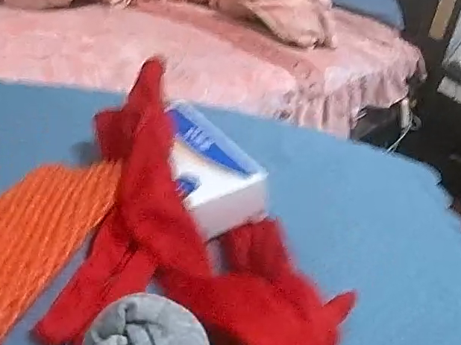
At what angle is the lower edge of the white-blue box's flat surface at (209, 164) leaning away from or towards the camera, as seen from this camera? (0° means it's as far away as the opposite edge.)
51° towards

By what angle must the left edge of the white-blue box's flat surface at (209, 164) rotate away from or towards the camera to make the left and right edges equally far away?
Turn it 2° away from the camera

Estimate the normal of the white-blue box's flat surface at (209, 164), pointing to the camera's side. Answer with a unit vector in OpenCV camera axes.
(0.05, -0.76, -0.65)

